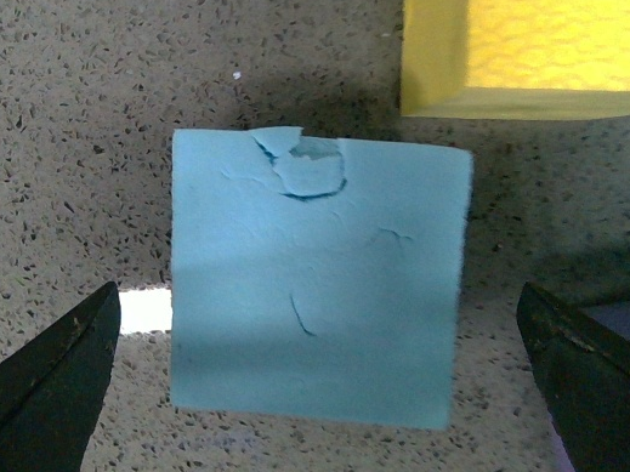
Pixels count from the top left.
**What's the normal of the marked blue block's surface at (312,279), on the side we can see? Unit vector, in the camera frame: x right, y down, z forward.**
[0.01, 0.15, -0.99]

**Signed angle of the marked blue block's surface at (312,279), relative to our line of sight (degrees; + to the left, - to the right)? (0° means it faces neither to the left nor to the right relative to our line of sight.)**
0

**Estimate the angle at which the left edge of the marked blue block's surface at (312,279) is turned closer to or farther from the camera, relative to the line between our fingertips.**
5 deg farther

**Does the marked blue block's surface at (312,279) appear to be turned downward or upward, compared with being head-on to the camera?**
down

